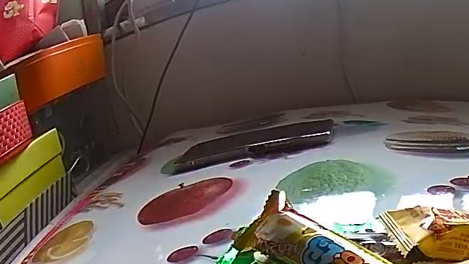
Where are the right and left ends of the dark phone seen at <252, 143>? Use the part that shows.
<334, 131> and <172, 162>
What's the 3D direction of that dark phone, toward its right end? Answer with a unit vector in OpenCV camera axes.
[0.95, -0.16, -0.26]
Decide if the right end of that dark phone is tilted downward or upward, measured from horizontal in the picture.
up
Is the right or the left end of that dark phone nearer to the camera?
right
